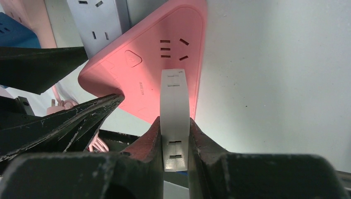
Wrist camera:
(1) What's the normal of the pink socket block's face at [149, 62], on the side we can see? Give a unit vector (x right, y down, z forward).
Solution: (-0.10, 0.68, -0.73)
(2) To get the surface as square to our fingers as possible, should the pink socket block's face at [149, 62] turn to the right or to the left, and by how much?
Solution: Turn it to the right by 5°
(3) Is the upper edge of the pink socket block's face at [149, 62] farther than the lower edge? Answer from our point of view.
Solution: No
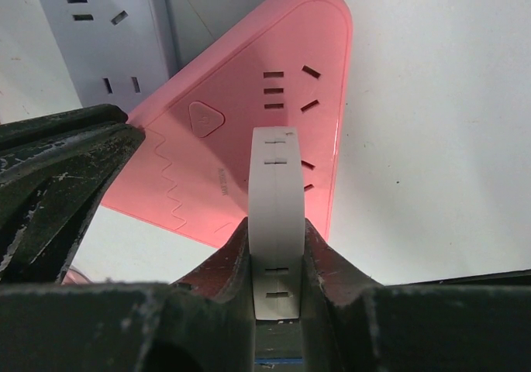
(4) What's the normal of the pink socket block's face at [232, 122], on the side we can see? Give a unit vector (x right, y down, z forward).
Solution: (0.02, 0.61, -0.79)
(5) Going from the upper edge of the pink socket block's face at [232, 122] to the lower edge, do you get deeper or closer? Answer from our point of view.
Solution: Deeper
